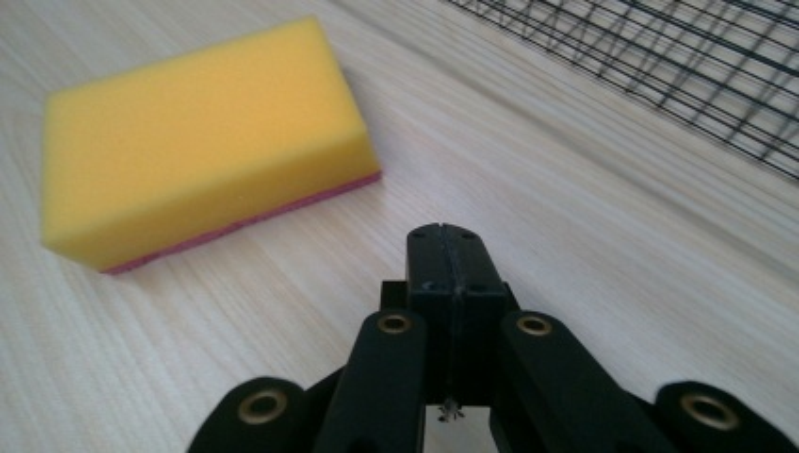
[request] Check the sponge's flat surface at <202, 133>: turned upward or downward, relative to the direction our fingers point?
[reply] up
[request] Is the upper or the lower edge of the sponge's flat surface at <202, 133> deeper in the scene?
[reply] the upper edge
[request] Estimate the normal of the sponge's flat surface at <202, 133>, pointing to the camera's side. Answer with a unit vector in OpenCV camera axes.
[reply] (-0.06, -0.44, -0.89)
